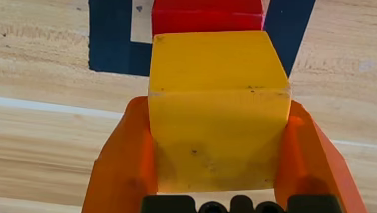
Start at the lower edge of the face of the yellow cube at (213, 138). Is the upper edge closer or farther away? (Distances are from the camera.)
closer

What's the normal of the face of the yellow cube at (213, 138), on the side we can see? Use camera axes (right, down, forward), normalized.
[0.01, 0.60, -0.80]

